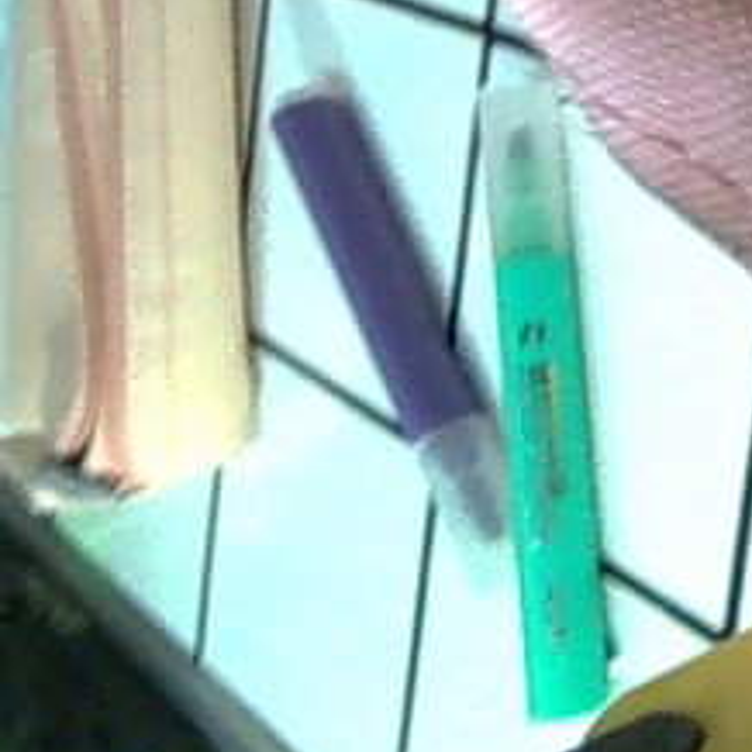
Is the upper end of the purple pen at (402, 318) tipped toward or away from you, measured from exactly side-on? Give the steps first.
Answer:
Ends: upper (300, 71); lower (504, 562)
Axis, lower to upper (right, down, forward): x=-0.34, y=-0.84, z=0.42
Result: away from me
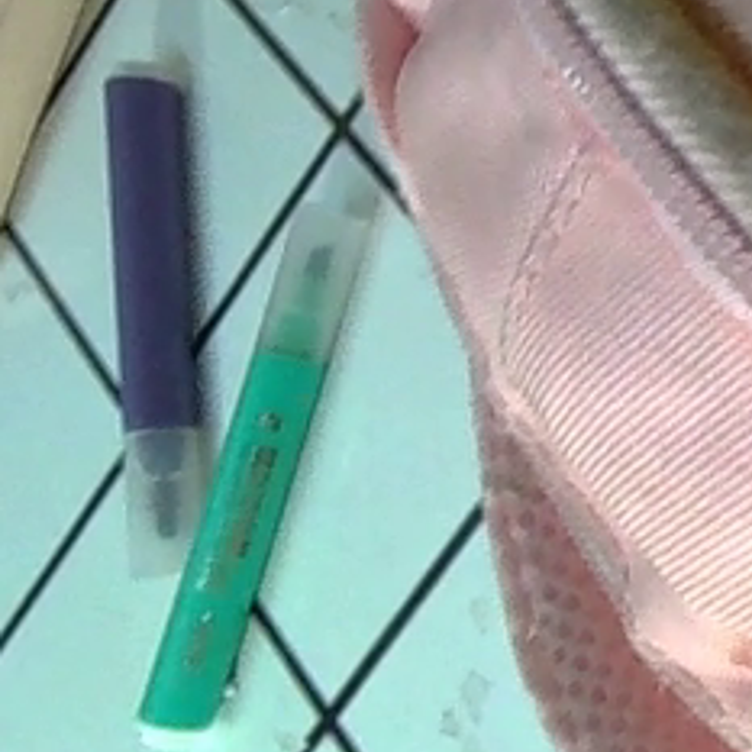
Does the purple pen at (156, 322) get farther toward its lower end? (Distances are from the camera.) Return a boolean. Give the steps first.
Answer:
Ends: lower (166, 576); upper (146, 65)
Axis, upper to lower (right, down, forward): x=0.07, y=0.98, z=-0.19
Result: false
